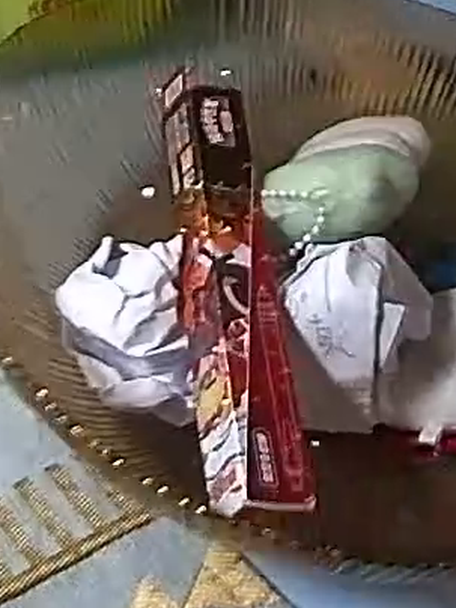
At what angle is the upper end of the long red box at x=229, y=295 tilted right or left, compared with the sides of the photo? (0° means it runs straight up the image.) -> 8 degrees left
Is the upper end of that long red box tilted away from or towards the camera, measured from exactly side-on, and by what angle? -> 42 degrees away
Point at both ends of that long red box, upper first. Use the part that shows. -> x=199, y=69 and x=262, y=519
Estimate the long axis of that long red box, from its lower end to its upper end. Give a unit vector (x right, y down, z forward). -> x=-0.10, y=-0.77, z=0.62
